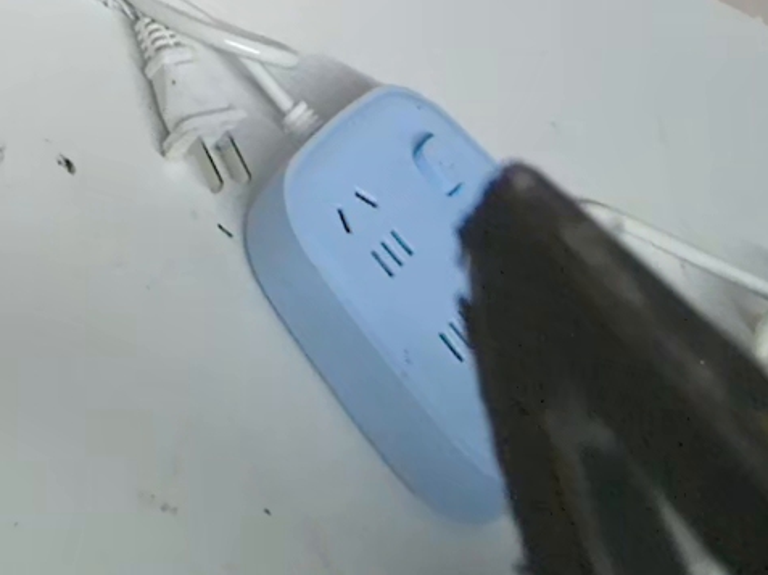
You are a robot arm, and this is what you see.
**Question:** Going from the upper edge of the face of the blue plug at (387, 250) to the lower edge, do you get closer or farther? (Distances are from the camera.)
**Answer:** closer

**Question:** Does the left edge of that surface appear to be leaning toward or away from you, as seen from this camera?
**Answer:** toward me

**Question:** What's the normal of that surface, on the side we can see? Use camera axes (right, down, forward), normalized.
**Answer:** x=0.53, y=-0.46, z=-0.71

